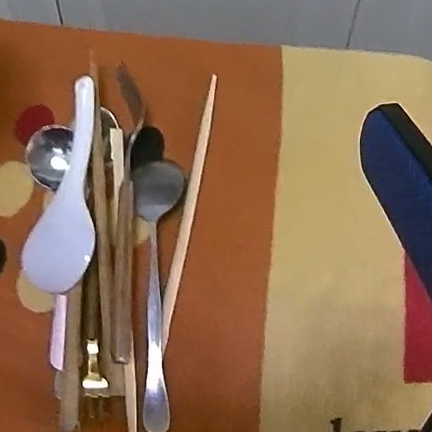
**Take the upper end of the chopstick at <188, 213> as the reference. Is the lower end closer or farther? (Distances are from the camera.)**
closer

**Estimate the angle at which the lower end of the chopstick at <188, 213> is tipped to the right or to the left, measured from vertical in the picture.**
to the left by 12 deg

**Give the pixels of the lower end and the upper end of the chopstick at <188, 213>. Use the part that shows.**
<158, 348> and <214, 75>

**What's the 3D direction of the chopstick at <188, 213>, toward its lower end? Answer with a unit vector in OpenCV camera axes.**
x=-0.14, y=0.89, z=-0.43

